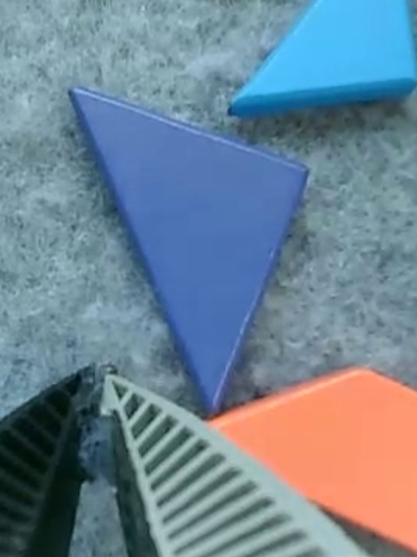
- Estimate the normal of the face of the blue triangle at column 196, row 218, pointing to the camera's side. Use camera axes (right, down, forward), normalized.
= x=0.00, y=-0.07, z=-1.00
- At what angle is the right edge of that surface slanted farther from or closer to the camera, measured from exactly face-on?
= 1° closer to the camera.
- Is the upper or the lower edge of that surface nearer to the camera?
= The lower edge.
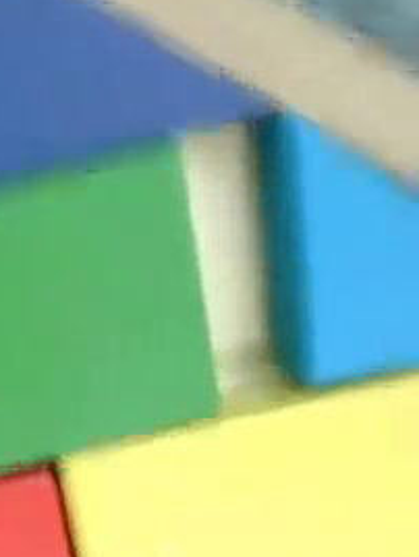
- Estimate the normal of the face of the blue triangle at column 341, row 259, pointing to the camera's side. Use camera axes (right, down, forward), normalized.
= x=0.37, y=0.13, z=-0.92
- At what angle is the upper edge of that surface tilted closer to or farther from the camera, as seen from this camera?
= 8° closer to the camera.
